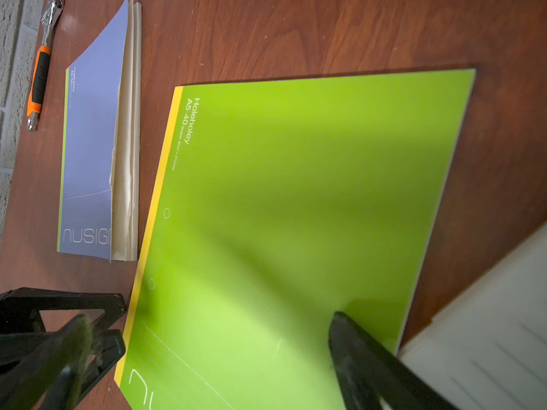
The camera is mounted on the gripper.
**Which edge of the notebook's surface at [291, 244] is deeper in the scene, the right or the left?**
the left edge

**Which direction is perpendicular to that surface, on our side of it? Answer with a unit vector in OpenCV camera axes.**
[-0.39, -0.05, -0.92]

